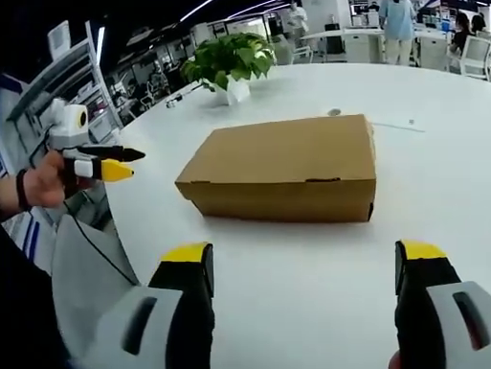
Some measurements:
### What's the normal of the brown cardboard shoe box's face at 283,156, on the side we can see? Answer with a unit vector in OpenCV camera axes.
(-0.36, -0.68, -0.63)

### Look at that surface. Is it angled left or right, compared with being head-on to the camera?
Left

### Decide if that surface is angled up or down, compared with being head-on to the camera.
Up

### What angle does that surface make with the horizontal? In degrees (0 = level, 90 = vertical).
0°

